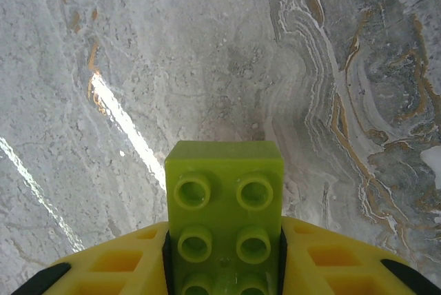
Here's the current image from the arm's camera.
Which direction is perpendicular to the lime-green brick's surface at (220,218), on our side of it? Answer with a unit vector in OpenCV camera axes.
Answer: x=-0.02, y=0.24, z=-0.97
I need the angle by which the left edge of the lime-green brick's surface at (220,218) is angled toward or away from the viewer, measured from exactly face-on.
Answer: Away by 2 degrees
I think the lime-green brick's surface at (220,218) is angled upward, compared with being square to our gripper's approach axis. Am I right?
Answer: Yes
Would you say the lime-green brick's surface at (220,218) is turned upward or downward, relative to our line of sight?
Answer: Down
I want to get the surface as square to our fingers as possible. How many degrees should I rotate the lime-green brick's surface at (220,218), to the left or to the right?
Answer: Turn it right by 1 degree
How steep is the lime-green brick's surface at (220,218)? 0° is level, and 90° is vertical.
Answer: 4 degrees
